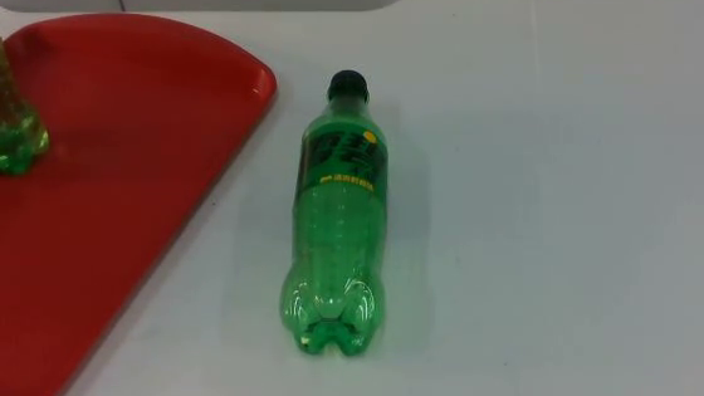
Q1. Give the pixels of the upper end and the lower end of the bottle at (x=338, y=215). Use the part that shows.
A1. (x=346, y=71) and (x=331, y=354)

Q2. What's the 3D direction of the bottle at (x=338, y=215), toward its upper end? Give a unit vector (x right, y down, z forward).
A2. (0.04, -0.77, 0.64)

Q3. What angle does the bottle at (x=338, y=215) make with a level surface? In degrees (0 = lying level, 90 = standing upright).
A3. 6 degrees

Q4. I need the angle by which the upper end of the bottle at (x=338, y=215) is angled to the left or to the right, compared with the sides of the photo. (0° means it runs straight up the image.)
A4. 3 degrees right

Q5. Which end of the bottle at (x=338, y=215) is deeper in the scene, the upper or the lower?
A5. upper

